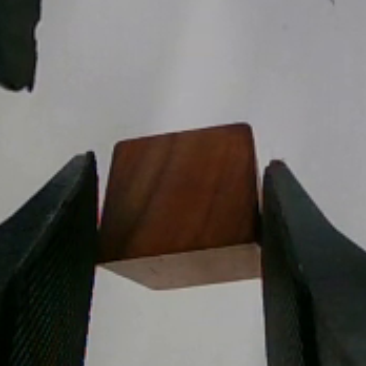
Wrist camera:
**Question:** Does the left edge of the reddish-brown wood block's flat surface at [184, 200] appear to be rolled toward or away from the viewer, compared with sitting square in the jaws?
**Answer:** Away

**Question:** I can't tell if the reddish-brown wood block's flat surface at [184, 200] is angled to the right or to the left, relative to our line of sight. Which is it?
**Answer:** Left

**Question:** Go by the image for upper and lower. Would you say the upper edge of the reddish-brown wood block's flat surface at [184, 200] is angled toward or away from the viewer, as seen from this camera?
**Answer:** Away

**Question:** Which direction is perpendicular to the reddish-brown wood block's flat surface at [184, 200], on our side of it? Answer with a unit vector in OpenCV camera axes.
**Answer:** (-0.16, -0.73, -0.67)

